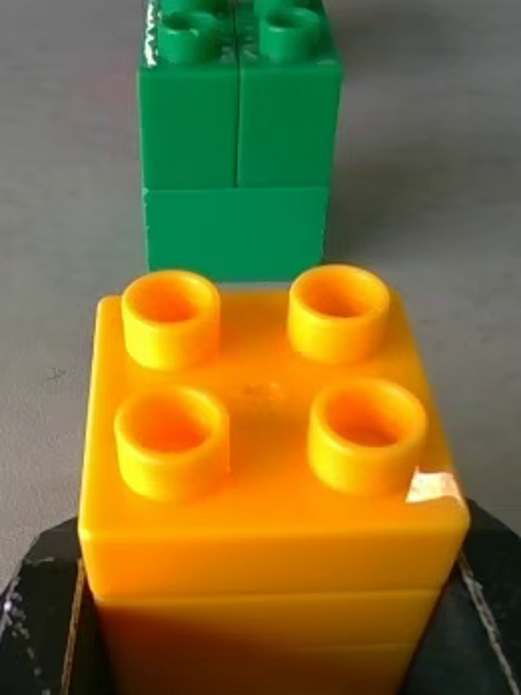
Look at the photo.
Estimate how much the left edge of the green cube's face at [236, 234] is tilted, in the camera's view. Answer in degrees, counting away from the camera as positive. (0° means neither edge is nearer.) -4
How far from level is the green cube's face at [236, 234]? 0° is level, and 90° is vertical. 85°.
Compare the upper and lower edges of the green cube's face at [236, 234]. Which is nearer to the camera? Upper.
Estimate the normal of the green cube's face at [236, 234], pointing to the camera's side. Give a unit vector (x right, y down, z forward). x=0.09, y=0.57, z=-0.81
